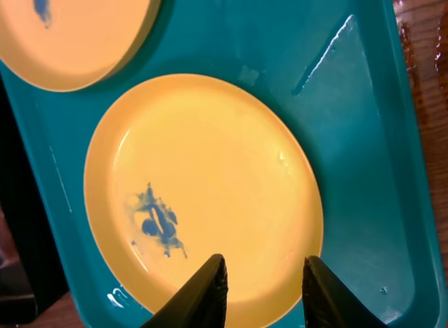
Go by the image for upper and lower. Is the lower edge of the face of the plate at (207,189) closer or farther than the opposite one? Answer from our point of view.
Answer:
farther
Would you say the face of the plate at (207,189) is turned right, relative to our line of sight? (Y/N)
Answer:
N
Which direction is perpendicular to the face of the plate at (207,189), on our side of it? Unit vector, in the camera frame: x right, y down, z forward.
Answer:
[-0.43, 0.17, -0.89]
